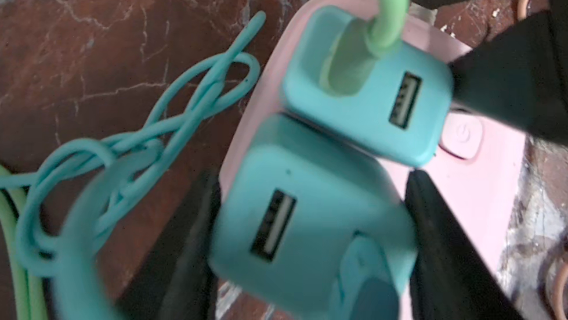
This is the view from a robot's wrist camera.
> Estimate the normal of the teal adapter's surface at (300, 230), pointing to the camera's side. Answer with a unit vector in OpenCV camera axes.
x=-0.07, y=0.22, z=-0.97
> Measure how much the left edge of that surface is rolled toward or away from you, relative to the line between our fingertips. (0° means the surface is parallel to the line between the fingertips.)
0 deg
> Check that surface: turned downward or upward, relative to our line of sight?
downward
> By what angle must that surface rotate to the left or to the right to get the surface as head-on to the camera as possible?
turn it 2 deg to the right
